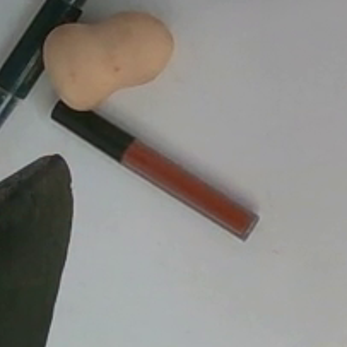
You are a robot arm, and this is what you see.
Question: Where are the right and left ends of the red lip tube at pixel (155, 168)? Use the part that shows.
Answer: (253, 228) and (55, 106)

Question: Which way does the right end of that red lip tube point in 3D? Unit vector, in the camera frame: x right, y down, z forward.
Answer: [0.84, 0.52, -0.13]

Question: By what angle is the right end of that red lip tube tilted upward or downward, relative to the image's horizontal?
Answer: 32° down.

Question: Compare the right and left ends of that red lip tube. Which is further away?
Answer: Left.

